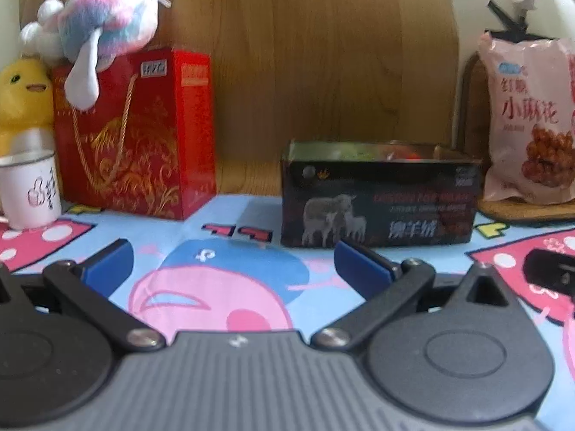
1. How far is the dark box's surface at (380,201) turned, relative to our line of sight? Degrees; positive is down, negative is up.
19
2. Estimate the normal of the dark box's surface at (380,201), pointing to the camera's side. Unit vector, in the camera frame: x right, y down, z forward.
(-0.04, 0.36, -0.93)
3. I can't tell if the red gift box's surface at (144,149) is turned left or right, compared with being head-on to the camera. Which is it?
left
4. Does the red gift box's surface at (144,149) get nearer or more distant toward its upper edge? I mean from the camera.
nearer
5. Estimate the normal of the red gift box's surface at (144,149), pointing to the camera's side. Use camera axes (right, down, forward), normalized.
(-0.17, 0.38, -0.91)
